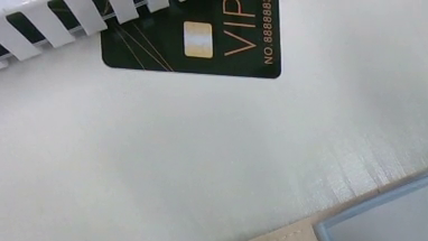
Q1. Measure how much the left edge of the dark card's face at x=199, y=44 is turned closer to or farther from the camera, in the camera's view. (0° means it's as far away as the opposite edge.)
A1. Farther from the camera by 4°.

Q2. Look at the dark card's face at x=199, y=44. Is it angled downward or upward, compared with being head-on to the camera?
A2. Upward.

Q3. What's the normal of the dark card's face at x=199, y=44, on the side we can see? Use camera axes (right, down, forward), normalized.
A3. x=-0.05, y=-0.30, z=-0.95

